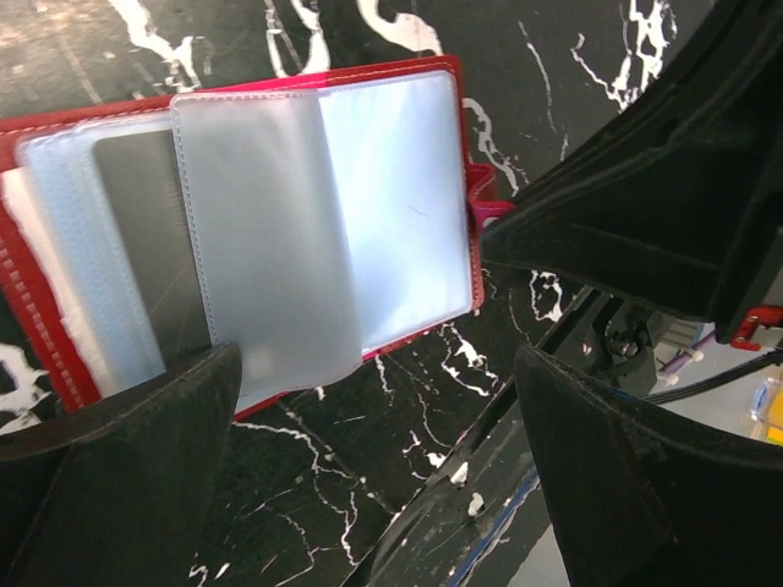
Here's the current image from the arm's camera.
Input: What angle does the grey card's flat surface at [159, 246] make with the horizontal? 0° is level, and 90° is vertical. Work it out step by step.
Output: Normal (right, down, forward): [0.52, 0.25, -0.81]
Up: [0.60, 0.24, -0.77]
Result: 5°
